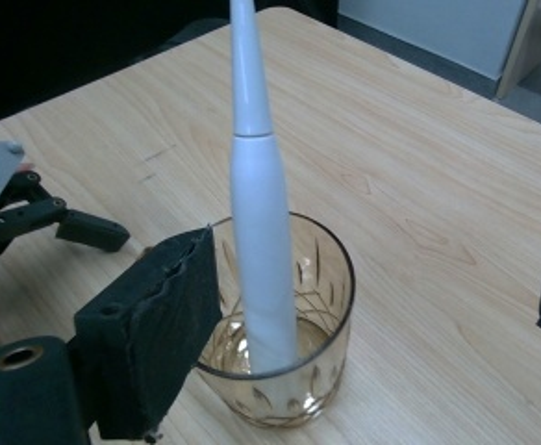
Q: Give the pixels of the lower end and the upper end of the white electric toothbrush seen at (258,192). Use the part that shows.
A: (274,371) and (242,0)
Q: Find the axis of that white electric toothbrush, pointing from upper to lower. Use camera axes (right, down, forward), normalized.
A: [0.08, 0.94, 0.33]
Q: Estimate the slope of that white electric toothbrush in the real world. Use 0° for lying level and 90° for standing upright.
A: 58 degrees.
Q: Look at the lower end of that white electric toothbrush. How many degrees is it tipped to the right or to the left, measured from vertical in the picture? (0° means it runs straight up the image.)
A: 5 degrees right.
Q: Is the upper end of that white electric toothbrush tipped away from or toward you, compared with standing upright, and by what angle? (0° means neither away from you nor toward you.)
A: 31 degrees away.
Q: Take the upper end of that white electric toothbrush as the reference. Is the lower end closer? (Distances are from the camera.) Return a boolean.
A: False
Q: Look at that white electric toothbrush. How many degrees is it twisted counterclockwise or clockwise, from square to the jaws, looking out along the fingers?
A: 1 degree CCW.
